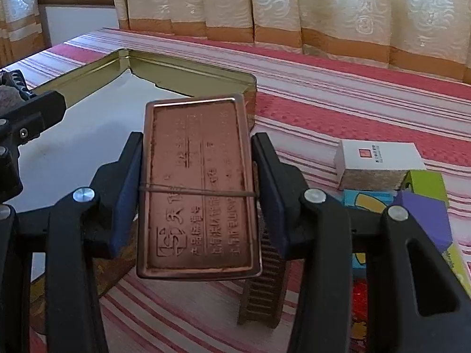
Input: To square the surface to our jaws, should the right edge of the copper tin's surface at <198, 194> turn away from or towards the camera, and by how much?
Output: turn it away from the camera by 7 degrees
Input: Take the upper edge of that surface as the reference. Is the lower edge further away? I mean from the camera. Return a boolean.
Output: false
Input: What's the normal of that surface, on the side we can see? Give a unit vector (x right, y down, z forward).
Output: x=0.00, y=-0.34, z=-0.94
